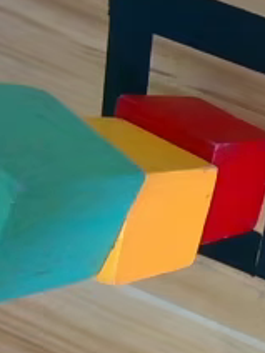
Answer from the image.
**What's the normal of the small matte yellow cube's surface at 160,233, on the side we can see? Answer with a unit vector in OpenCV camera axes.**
(0.66, 0.41, -0.63)

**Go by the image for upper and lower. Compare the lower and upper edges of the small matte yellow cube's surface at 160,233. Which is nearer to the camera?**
The upper edge

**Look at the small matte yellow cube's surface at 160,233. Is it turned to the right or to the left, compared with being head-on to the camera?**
To the right

